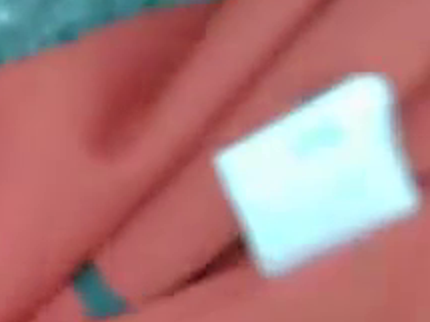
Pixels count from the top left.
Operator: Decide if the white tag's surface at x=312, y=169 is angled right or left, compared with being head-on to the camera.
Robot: right
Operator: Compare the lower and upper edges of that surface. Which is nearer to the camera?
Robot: the upper edge
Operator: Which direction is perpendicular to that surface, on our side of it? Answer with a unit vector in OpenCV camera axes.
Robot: [0.35, 0.32, -0.88]
